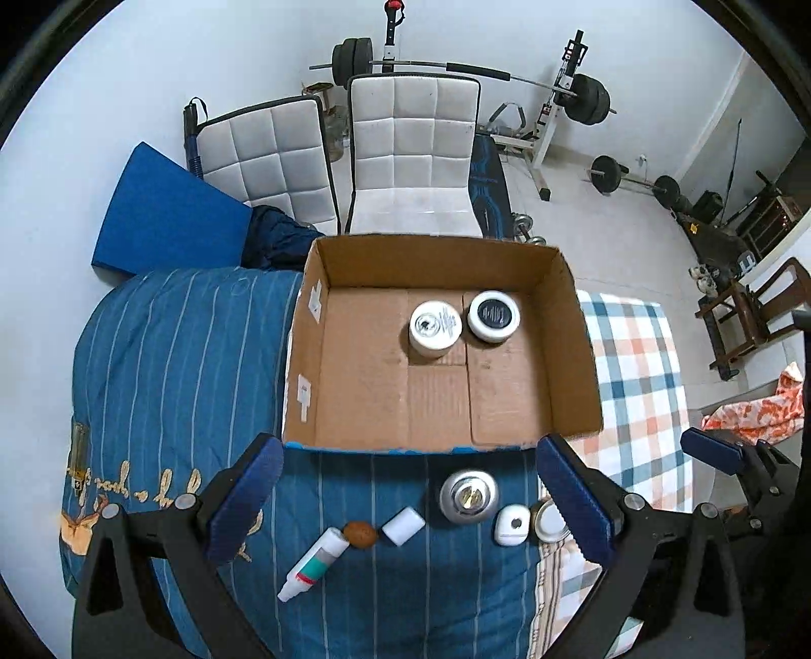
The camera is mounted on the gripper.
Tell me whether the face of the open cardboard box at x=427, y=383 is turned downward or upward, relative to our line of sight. up
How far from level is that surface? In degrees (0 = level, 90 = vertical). 1 degree
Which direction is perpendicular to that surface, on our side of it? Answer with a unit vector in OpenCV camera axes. (0.03, -0.40, -0.91)
